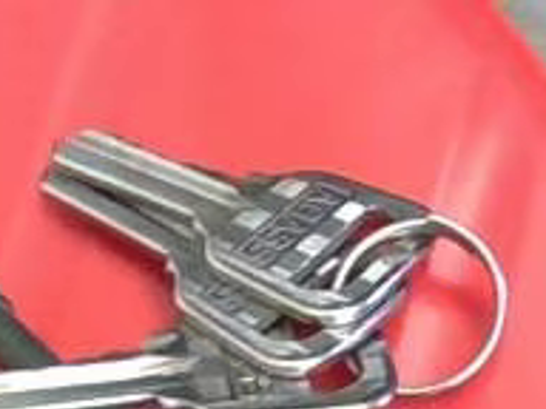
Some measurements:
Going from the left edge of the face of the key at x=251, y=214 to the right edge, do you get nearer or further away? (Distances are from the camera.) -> Nearer
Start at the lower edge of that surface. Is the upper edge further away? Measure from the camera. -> Yep
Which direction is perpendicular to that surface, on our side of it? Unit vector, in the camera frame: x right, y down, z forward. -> [-0.16, -0.77, -0.62]
